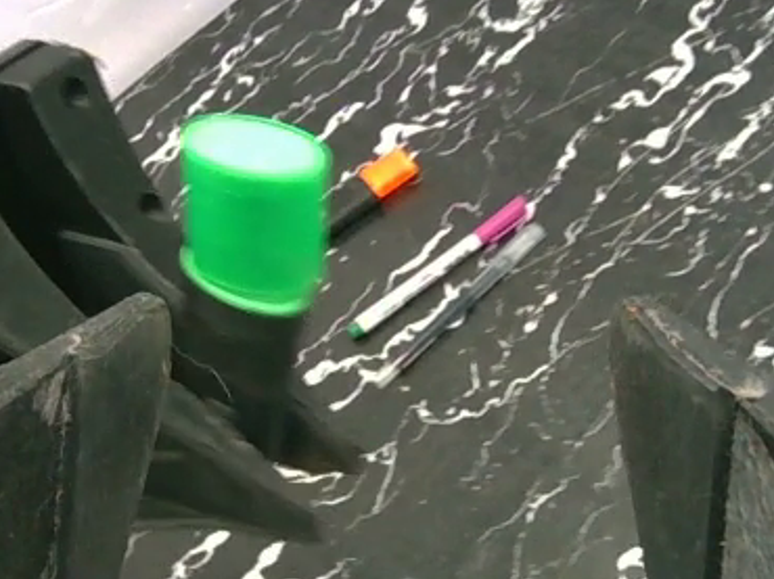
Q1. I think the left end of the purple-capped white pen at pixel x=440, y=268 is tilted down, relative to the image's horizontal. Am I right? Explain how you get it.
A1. Ends: left x=350, y=332; right x=529, y=204
Result: Yes

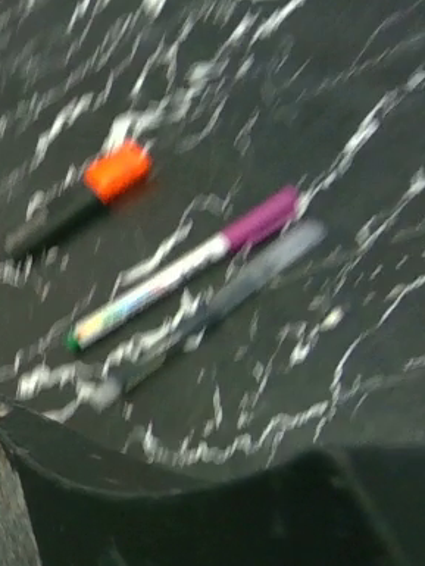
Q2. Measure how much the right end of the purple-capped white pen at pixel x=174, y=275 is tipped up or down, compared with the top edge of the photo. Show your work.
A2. Ends: right x=301, y=196; left x=66, y=343
Result: 32° up

